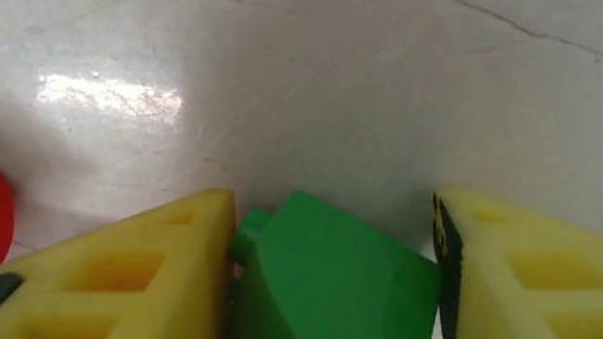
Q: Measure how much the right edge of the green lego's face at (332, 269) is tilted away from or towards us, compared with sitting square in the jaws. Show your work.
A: Normal (right, down, forward): x=0.18, y=-0.77, z=-0.61
Line between the fingertips: x=1.00, y=0.00, z=-0.06
Result: away by 12 deg
